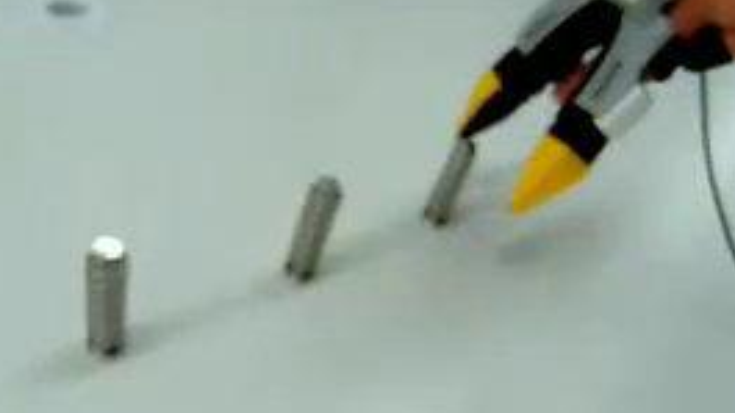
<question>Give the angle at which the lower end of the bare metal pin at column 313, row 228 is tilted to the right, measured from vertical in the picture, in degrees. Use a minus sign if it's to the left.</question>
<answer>-19</answer>
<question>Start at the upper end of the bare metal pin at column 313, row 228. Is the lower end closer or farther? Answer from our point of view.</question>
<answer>farther</answer>
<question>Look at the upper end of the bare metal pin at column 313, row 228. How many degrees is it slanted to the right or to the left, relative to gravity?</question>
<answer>0°</answer>
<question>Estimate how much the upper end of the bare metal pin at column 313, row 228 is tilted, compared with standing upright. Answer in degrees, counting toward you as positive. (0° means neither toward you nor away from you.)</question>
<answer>-1</answer>
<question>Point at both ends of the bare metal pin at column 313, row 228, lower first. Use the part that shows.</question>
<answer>column 295, row 278 and column 330, row 177</answer>
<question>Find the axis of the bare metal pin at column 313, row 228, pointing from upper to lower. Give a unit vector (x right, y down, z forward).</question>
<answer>x=-0.31, y=0.76, z=0.57</answer>
